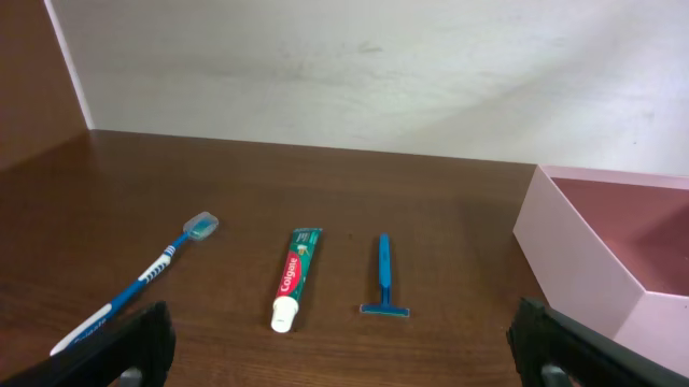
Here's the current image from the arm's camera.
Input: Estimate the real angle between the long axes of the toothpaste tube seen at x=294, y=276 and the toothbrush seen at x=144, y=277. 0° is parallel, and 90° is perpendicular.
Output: 11 deg.
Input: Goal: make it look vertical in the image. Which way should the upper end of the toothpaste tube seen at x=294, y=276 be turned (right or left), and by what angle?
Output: Turn it 16 deg left.
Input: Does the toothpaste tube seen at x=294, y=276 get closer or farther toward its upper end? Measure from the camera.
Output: Farther.
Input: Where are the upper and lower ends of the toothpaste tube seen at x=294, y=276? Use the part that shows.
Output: x=309, y=225 and x=278, y=332
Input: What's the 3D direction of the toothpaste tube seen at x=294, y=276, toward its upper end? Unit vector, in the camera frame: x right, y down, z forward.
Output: (0.07, -0.46, 0.89)
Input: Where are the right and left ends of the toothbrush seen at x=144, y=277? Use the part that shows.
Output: x=212, y=214 and x=56, y=359
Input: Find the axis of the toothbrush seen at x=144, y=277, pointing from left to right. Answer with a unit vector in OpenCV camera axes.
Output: (0.25, -0.47, 0.84)
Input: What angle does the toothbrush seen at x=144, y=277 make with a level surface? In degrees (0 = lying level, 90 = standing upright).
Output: 0 deg.
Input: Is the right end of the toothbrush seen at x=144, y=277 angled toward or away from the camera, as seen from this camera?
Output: Away from the camera.
